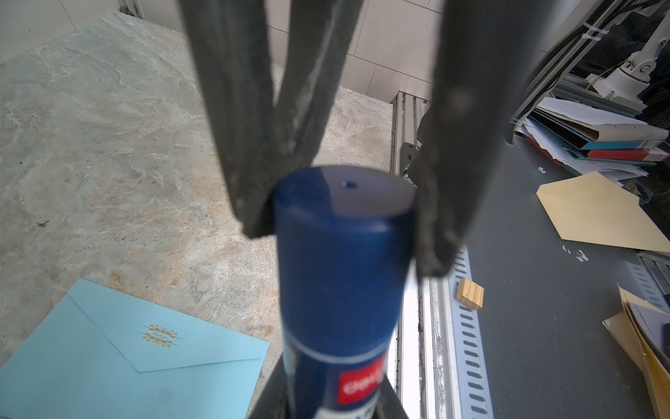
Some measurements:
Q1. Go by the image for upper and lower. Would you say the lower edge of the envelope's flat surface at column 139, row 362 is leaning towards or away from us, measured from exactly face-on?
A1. Towards us.

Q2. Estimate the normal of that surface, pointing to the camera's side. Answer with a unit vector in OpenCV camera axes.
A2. x=0.23, y=-0.58, z=-0.78

